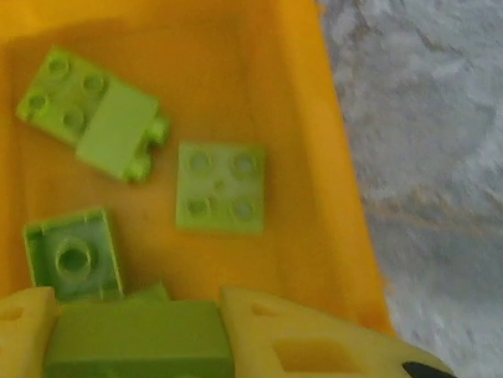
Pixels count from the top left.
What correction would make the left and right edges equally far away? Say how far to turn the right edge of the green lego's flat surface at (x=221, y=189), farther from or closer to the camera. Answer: turn it closer to the camera by 3 degrees
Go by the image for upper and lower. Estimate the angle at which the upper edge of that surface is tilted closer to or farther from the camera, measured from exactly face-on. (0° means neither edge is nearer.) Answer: farther from the camera by 4 degrees
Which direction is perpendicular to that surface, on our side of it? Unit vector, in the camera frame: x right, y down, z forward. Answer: (0.10, -0.07, -0.99)
